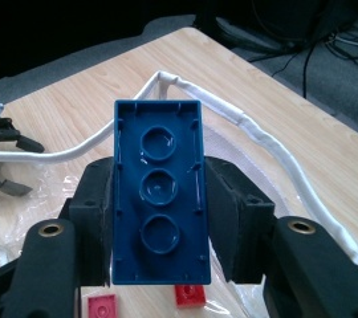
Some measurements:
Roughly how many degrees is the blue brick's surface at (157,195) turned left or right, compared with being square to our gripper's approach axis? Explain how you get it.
Normal (right, down, forward): [0.12, -0.25, -0.96]
Fingers: [-0.15, -0.31, 0.94]
Result: left by 3°
